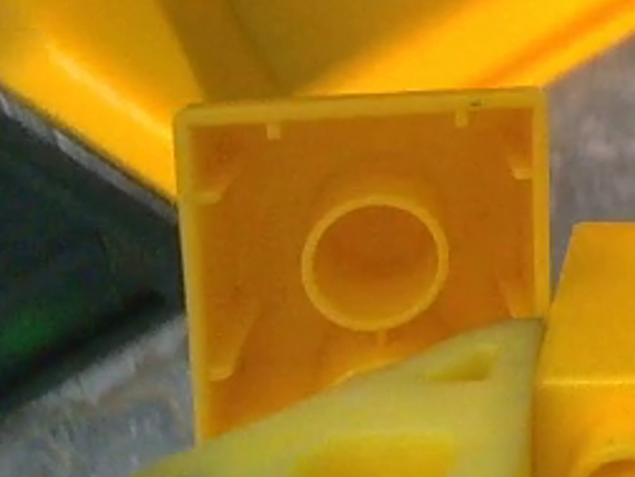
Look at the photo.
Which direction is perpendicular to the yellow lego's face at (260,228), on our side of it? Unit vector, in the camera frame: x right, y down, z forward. x=-0.20, y=0.31, z=-0.93
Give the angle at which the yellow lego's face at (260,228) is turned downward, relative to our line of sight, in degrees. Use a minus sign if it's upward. 18
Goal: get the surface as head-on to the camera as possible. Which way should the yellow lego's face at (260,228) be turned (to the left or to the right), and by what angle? Turn it 15° right
